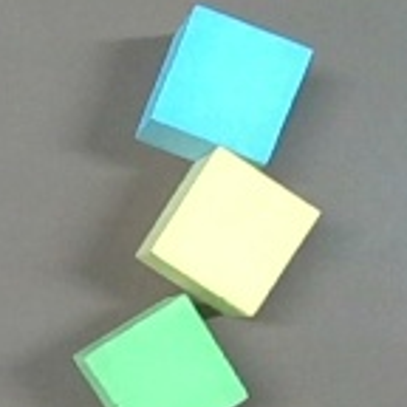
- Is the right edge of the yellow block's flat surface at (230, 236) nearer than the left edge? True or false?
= false
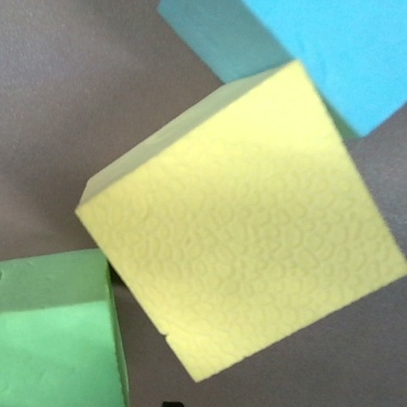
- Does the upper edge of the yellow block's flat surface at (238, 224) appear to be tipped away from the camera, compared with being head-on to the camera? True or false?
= false
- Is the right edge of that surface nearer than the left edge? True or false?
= false
